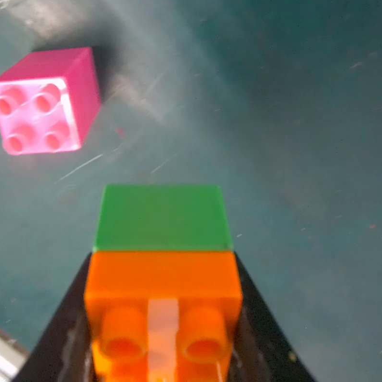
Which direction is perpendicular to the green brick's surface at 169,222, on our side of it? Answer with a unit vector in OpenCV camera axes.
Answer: [0.14, -0.61, -0.78]
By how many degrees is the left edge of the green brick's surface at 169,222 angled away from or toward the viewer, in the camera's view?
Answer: 7° toward the viewer
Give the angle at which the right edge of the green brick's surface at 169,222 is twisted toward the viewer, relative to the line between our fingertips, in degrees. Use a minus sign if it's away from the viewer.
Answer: -3
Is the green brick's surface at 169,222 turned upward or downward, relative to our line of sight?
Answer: upward
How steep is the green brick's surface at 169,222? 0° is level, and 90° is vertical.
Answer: 76°
